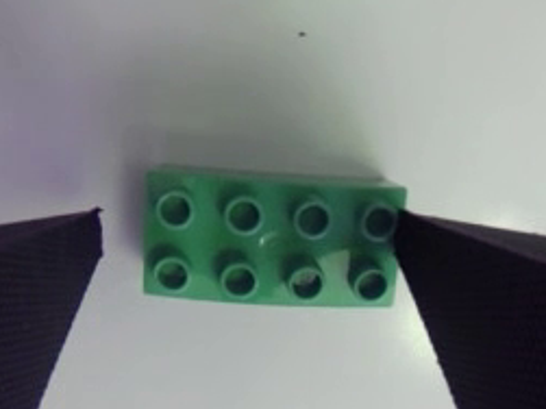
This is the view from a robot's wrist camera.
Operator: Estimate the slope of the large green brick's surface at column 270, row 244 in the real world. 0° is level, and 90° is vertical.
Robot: 1°.
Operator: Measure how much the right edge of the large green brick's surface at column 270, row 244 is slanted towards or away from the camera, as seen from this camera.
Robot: 2° away.
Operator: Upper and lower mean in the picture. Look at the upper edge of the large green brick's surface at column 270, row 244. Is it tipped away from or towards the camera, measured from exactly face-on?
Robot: Towards.
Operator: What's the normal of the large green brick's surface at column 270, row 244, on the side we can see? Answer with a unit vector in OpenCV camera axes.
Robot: (0.04, 0.18, -0.98)
